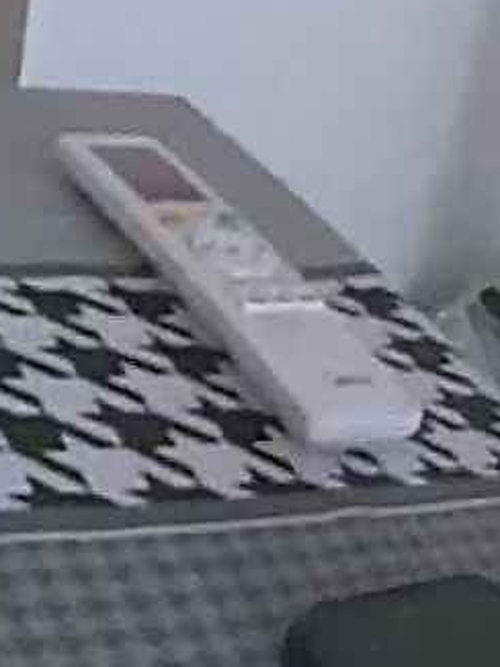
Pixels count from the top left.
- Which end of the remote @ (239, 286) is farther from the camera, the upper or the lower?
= the upper end
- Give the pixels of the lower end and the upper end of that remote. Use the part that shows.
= (391, 461) and (74, 121)
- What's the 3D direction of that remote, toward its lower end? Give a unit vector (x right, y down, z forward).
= [0.52, 0.53, -0.67]
